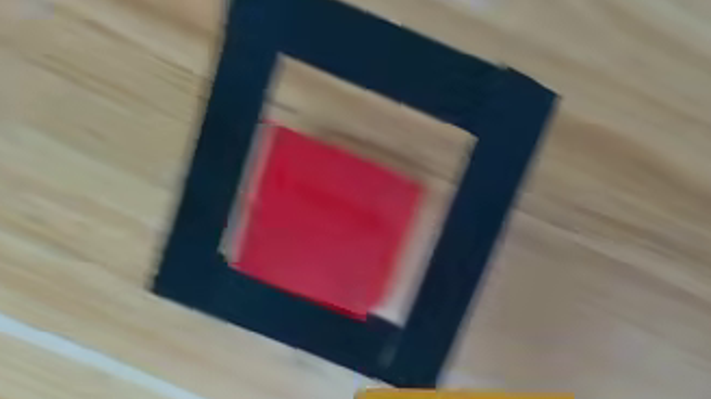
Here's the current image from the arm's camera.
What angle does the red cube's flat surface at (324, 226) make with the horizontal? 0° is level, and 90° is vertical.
0°
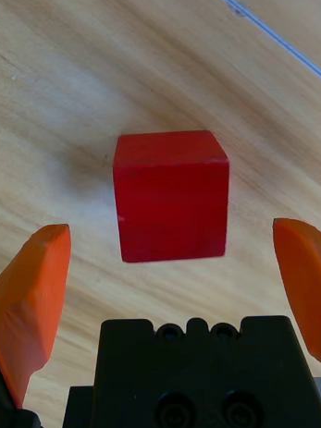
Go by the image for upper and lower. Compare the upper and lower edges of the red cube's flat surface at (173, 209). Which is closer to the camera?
Upper
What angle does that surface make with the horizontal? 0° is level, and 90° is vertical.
0°
